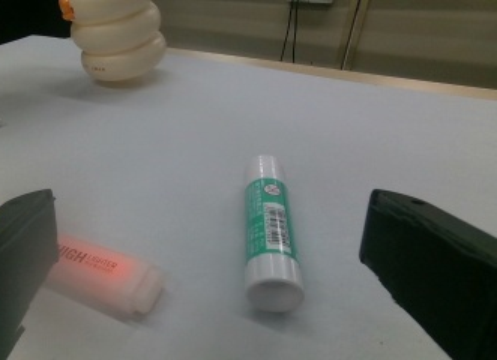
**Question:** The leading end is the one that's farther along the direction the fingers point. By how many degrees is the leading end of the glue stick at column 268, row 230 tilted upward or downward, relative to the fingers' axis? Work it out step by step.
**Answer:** Ends: upper column 261, row 155; lower column 276, row 311
Axis, lower to upper (right, down, forward): [-0.02, -0.62, 0.79]
Fingers: [-0.20, -0.31, 0.93]
Result: 21 degrees up

